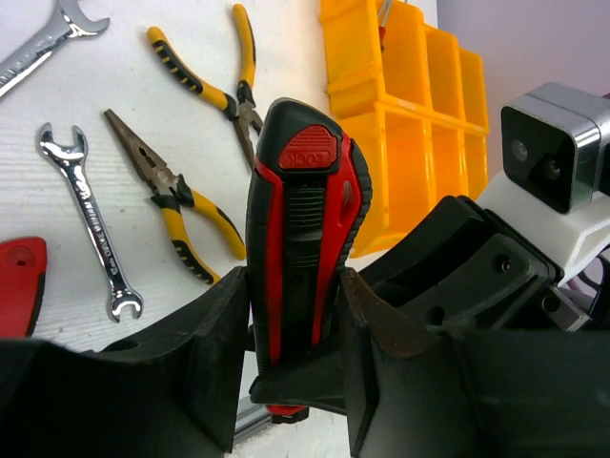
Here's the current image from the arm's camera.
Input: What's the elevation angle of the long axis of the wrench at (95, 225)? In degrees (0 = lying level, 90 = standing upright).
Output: 1°
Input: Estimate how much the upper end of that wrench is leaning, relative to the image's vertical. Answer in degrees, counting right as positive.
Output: -22
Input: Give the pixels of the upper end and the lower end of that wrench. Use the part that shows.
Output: (54, 122) and (132, 319)
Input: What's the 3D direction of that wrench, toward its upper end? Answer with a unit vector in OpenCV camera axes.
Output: (-0.24, -0.94, -0.23)
